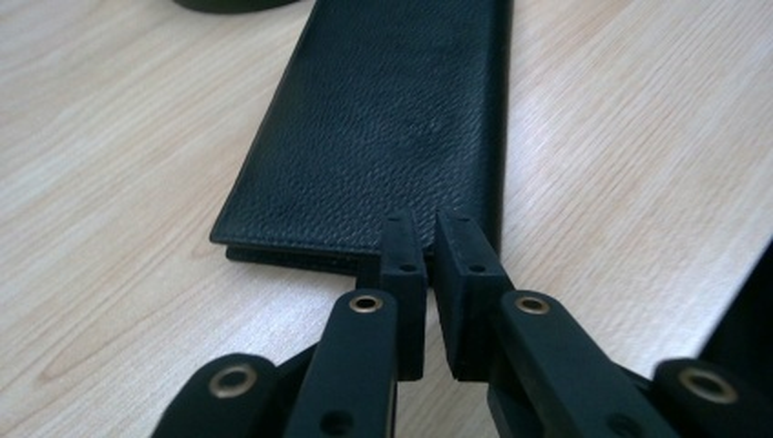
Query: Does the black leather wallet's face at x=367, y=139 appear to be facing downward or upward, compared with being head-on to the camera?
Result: Up
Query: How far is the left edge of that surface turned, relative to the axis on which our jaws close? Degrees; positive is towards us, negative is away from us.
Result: -7
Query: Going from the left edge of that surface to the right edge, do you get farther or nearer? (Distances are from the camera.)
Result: Nearer
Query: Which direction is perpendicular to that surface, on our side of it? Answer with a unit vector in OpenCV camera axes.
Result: [-0.13, -0.49, -0.86]
